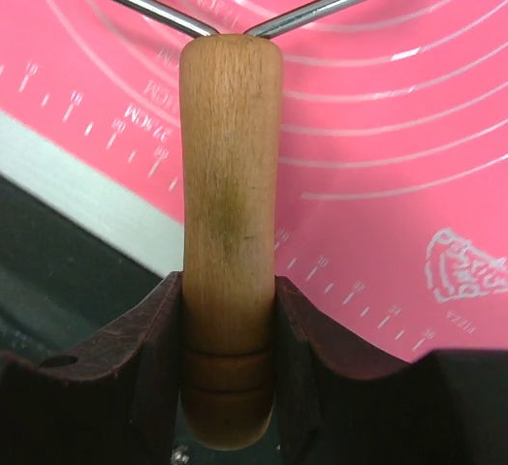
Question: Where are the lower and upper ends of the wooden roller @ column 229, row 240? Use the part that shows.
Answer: column 222, row 449 and column 237, row 34

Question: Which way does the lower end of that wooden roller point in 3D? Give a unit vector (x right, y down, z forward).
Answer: [-0.04, 0.99, 0.13]

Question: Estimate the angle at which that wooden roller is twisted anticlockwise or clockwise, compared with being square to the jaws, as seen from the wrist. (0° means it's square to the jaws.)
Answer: clockwise by 3 degrees

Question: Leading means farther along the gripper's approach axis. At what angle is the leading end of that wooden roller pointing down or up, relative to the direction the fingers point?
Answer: up by 48 degrees

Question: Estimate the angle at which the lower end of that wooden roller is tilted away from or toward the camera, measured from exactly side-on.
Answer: away by 11 degrees

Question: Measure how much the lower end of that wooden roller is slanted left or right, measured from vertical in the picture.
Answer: left by 2 degrees

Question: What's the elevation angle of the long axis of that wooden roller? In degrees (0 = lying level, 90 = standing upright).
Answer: 11 degrees

